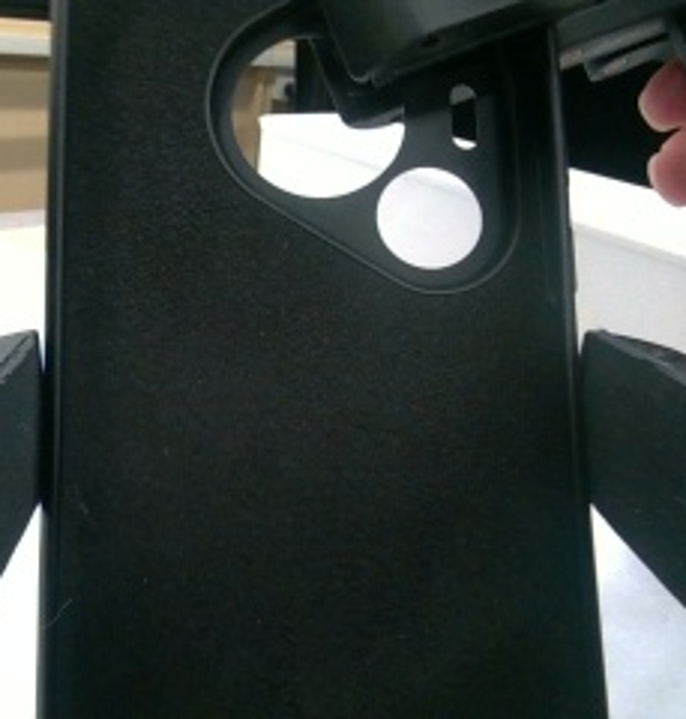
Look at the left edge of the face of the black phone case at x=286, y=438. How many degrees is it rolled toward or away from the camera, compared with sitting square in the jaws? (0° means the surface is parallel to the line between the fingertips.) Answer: 0 deg
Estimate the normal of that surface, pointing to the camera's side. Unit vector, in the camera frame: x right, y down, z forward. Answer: x=0.16, y=-0.12, z=-0.98
